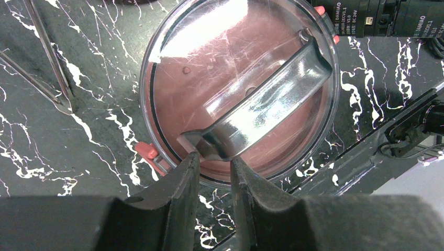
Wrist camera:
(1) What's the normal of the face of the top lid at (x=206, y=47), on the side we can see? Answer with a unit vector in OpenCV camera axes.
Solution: x=0.21, y=0.19, z=-0.96
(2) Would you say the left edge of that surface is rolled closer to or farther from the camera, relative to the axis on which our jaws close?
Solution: closer to the camera
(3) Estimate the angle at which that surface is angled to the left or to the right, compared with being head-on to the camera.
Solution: to the right by 8 deg
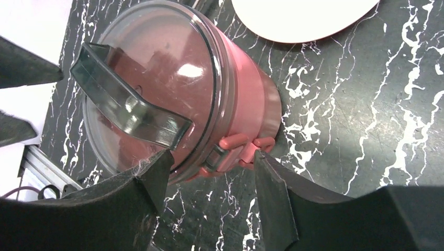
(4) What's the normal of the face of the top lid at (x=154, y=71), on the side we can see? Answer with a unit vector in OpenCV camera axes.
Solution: x=-0.45, y=-0.06, z=-0.89
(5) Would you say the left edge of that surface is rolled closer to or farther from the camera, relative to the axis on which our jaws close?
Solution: farther from the camera
